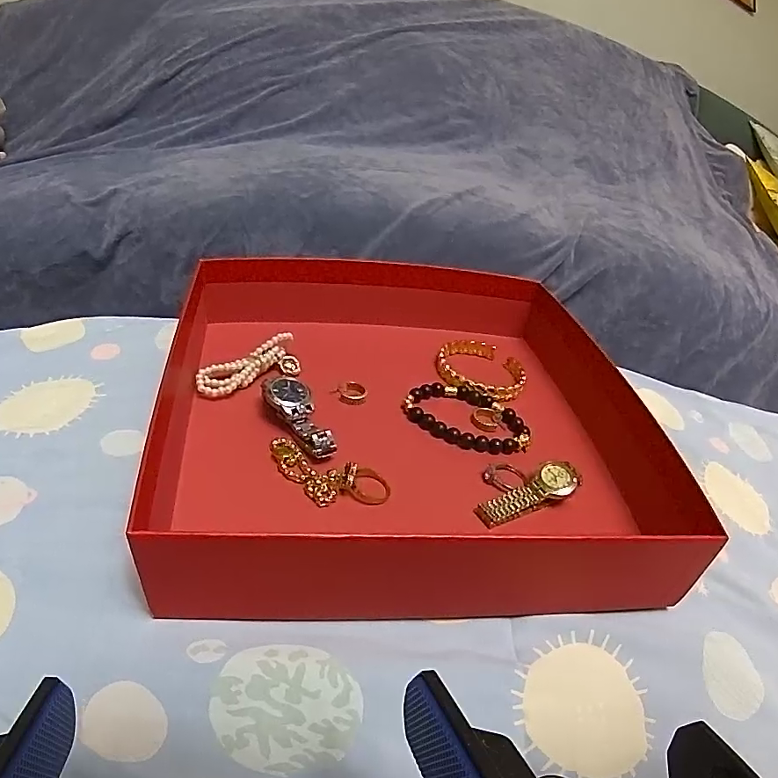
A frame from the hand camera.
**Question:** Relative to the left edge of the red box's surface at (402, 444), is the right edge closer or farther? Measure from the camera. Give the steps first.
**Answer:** Normal (right, down, forward): [0.15, -0.82, -0.56]
Result: Farther

